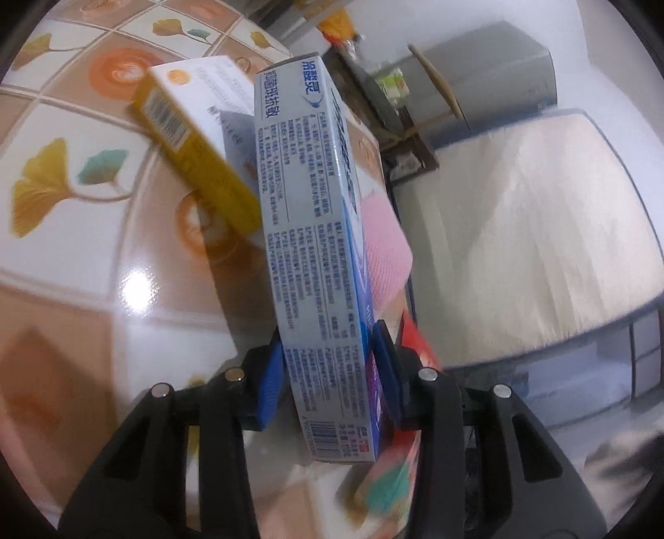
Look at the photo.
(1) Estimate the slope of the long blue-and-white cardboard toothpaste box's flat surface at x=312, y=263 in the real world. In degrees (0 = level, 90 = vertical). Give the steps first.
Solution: Normal (right, down, forward): x=-0.19, y=0.10, z=-0.98
Up: x=0.75, y=-0.29, z=-0.59
Result: 66 deg
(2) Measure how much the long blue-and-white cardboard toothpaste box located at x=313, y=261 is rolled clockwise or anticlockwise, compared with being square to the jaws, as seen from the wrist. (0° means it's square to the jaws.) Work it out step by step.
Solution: Ends: upper x=293, y=55; lower x=343, y=467
Axis, lower to upper (right, down, forward): x=-0.12, y=-0.99, z=-0.08
Fingers: x=-0.01, y=-0.28, z=0.96
Result: 7 deg anticlockwise
